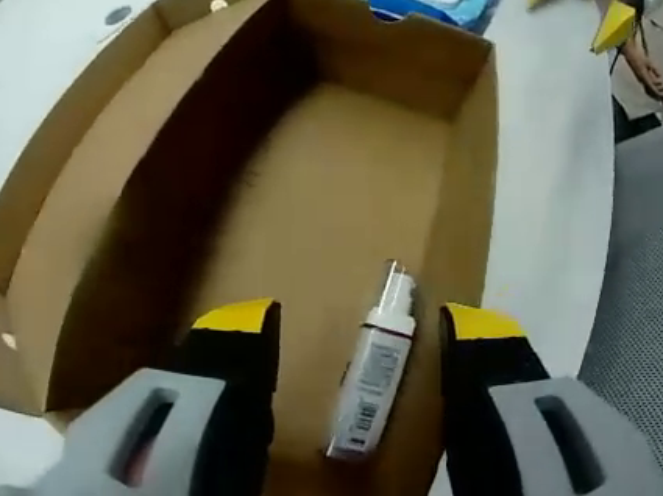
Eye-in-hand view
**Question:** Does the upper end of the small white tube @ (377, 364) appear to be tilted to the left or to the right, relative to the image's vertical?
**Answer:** to the right

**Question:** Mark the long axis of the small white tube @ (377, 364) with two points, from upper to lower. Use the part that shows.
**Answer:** (405, 263) and (344, 460)

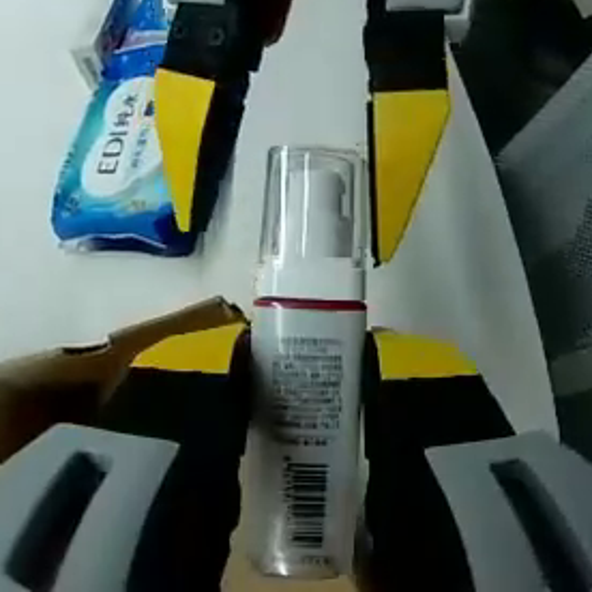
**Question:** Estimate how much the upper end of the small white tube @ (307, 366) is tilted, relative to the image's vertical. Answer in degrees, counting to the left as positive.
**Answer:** -1

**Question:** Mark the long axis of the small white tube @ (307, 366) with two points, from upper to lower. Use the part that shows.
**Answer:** (312, 148) and (301, 577)

